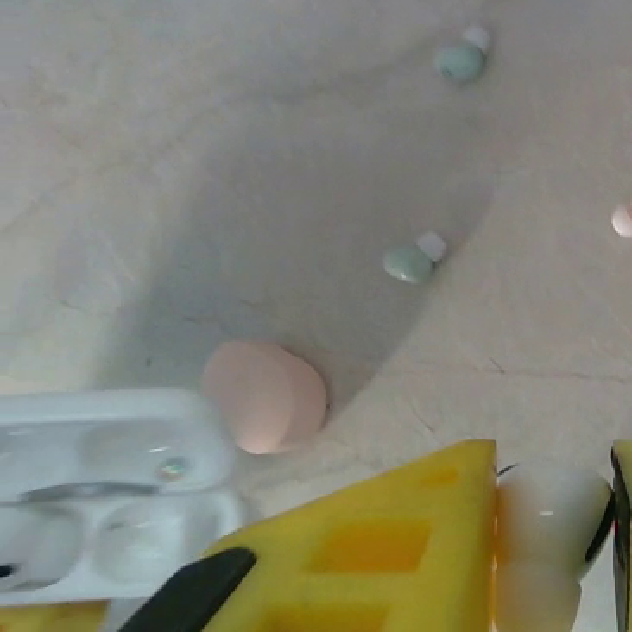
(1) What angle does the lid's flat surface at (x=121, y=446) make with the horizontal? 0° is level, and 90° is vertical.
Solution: 45 degrees.
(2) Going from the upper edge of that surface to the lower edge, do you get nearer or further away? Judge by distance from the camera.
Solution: Further away.
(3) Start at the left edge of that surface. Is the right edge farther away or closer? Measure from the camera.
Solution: Closer.
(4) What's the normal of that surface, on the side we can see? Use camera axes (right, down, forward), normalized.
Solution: x=-0.12, y=0.37, z=-0.92
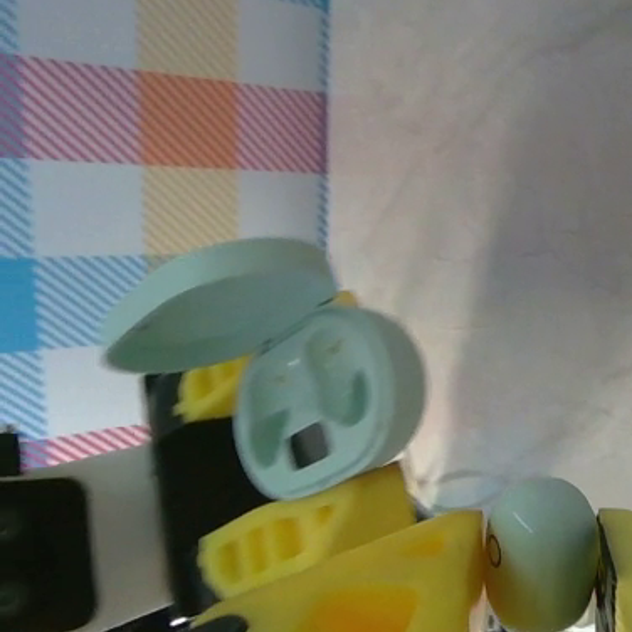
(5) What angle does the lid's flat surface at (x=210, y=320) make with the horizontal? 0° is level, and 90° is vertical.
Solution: 89 degrees.
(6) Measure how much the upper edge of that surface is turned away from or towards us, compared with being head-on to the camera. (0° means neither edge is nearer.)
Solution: 69 degrees towards.
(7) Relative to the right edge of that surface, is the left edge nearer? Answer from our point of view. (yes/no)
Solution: Yes.
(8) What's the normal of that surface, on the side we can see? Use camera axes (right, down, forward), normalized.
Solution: x=0.21, y=0.92, z=-0.34
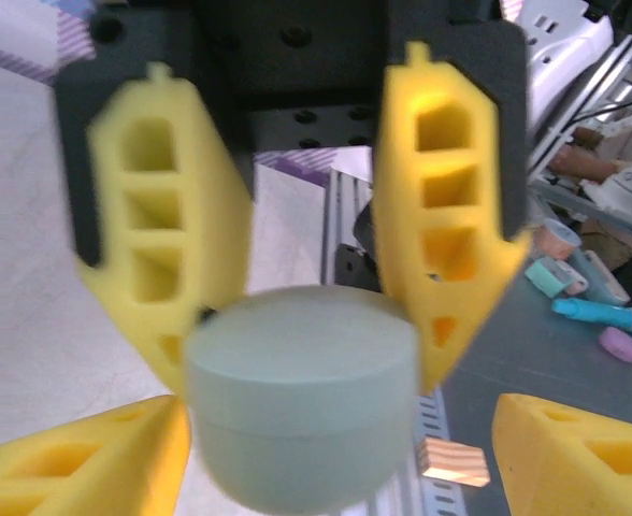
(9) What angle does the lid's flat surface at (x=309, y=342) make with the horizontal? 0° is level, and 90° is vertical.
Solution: 33 degrees.
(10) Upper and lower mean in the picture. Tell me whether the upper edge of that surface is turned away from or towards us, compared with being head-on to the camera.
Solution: Away.
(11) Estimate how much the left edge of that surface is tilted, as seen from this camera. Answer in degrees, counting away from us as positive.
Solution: 5
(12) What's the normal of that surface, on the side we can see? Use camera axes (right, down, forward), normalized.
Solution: x=-0.03, y=-0.97, z=-0.26
